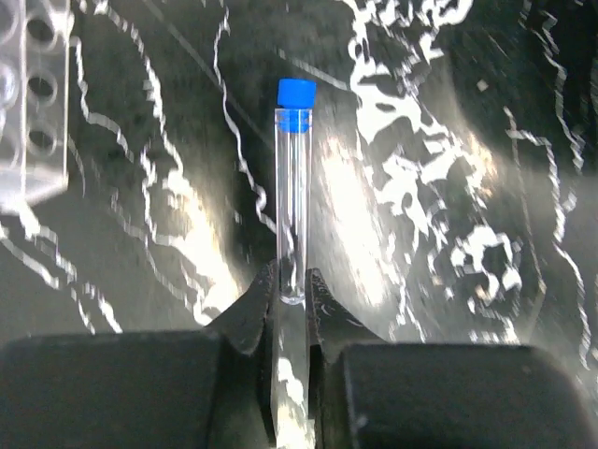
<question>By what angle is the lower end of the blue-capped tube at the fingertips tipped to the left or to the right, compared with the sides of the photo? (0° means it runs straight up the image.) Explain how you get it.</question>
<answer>Ends: lower (291,303); upper (293,79)
Result: 0°</answer>
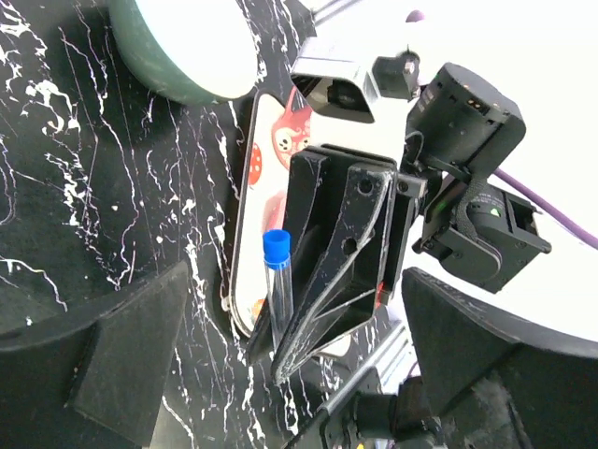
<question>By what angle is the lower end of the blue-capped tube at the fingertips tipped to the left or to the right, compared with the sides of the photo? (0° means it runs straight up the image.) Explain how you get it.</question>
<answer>Ends: lower (280,350); upper (277,229)
Result: to the right by 1°</answer>
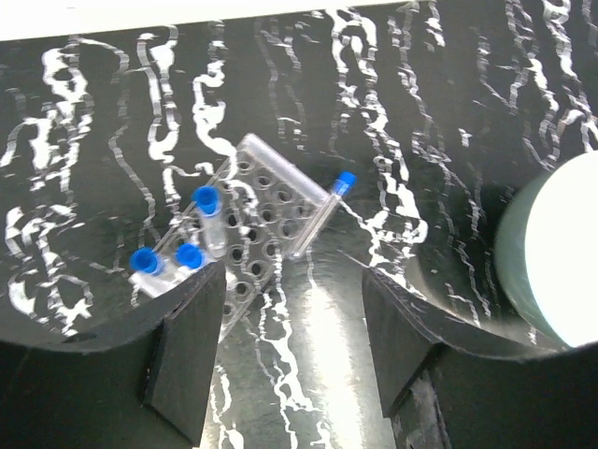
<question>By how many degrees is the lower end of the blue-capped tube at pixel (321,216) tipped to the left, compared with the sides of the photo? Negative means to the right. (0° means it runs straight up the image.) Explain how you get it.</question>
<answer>Ends: lower (291,259); upper (352,173)
Result: 35</answer>
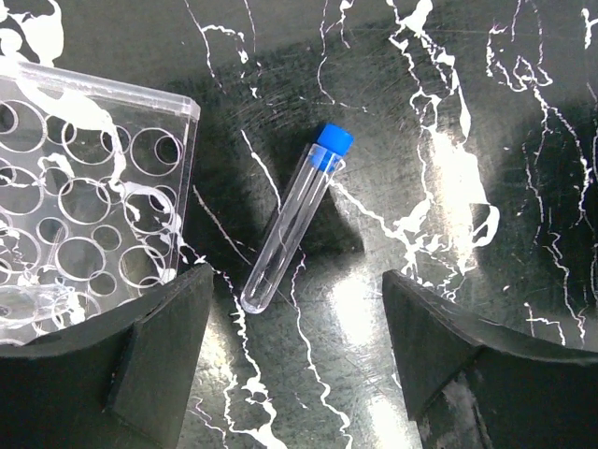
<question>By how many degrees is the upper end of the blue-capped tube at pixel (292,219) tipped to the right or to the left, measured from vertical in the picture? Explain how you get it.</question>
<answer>Ends: upper (335,124); lower (248,313)
Result: to the right by 25°</answer>
